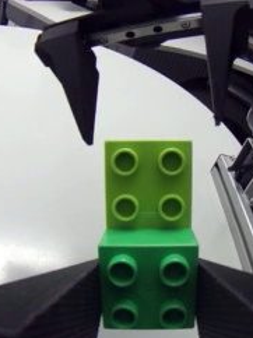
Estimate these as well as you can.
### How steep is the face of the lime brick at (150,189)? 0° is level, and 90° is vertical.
46°

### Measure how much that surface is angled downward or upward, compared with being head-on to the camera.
upward by 6°

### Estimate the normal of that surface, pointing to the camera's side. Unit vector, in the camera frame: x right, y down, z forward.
x=-0.05, y=-0.16, z=-0.99

